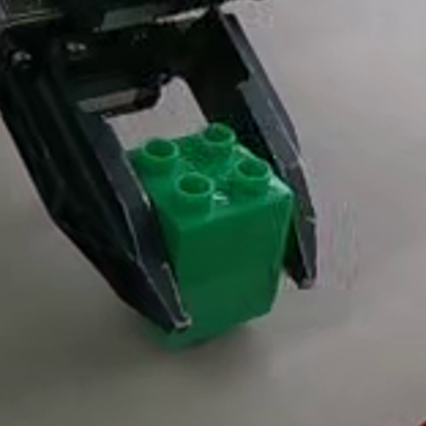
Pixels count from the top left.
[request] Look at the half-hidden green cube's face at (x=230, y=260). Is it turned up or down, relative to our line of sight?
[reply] Down
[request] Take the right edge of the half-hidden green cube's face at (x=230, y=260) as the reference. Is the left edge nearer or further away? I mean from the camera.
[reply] Nearer
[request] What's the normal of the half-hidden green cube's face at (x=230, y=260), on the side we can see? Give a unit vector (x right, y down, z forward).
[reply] [0.50, 0.54, -0.68]
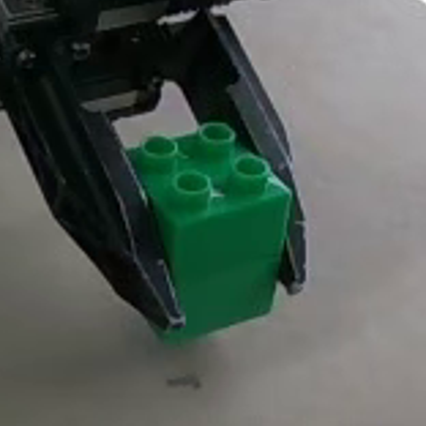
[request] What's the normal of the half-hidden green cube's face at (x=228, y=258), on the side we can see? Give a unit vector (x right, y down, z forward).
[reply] [0.43, 0.56, -0.71]
